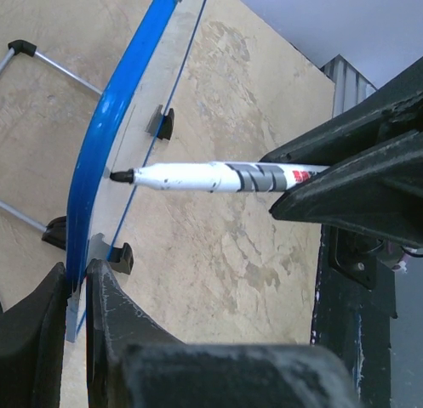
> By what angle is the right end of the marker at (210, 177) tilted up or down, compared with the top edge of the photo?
down by 1°
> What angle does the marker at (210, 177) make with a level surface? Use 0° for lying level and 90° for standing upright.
5°
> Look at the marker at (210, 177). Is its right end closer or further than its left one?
further
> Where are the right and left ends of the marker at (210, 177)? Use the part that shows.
(327, 178) and (110, 176)
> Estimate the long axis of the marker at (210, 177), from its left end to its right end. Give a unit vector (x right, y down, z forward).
[0.79, -0.02, 0.62]
